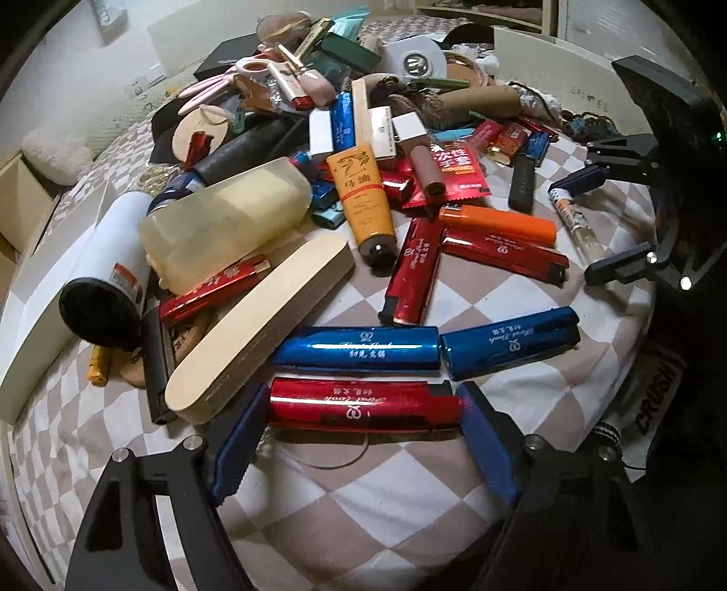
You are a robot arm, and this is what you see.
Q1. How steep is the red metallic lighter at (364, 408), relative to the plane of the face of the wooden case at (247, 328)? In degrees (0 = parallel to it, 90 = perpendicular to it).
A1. 10 deg

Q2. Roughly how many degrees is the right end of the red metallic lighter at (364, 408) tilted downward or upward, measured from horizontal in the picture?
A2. 2 deg down

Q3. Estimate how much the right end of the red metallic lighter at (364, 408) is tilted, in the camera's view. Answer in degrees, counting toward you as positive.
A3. 3

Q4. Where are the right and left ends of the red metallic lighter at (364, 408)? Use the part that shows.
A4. (460, 407) and (269, 401)

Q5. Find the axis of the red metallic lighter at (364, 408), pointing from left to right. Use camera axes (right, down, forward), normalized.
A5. x=1.00, y=0.01, z=-0.06

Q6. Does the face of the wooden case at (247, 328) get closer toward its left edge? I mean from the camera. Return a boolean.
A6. false

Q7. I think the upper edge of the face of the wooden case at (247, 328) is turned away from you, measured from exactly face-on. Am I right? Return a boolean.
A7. true

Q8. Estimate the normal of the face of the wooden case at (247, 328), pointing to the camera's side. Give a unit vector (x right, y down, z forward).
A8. x=-0.21, y=-0.72, z=-0.66

